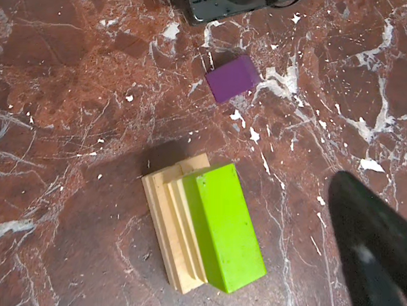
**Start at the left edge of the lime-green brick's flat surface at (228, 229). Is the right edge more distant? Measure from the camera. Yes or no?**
yes

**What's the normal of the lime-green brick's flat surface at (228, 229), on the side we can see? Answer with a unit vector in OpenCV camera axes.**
x=0.38, y=-0.09, z=-0.92

